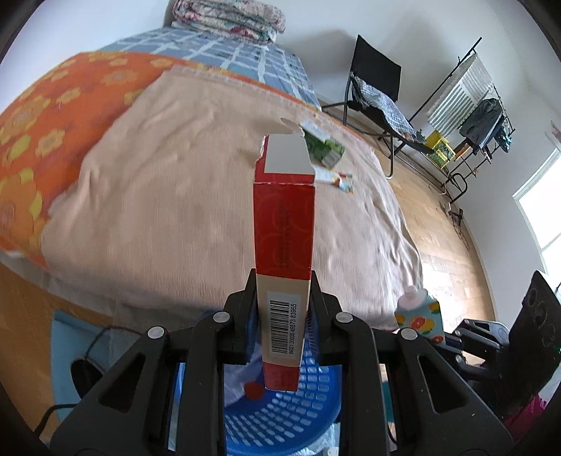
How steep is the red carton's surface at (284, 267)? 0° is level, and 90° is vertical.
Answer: 62 deg
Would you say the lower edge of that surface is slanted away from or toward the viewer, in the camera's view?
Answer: away from the viewer
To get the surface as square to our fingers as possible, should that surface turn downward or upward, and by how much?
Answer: turn it 4 deg upward
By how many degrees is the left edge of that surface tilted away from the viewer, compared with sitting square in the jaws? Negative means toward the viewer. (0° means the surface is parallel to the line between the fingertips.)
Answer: 8
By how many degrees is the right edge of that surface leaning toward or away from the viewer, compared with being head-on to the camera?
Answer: 8 deg toward the viewer
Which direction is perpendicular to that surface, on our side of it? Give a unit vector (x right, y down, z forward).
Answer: [-0.14, 0.36, -0.92]
